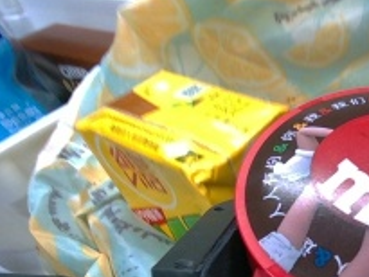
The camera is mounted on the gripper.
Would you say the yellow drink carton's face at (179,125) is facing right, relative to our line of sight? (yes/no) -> no
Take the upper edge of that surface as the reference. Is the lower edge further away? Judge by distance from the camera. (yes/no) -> no
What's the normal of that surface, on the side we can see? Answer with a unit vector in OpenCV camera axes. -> [-0.33, -0.76, -0.55]
